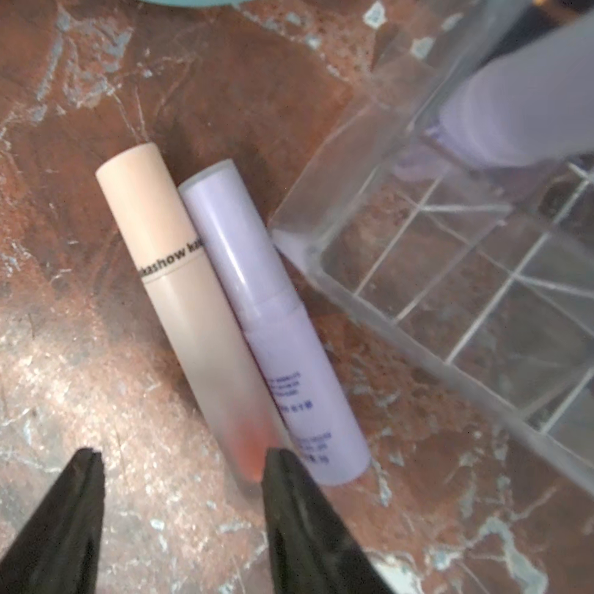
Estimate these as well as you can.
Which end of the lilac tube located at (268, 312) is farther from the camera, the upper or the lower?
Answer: the lower end
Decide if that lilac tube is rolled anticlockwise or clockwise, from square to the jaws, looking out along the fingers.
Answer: anticlockwise
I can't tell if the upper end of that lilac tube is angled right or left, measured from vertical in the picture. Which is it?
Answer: left
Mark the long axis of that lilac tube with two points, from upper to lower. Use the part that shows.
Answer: (201, 171) and (348, 481)
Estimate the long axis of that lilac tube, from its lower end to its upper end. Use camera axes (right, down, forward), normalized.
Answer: [-0.42, -0.88, -0.22]
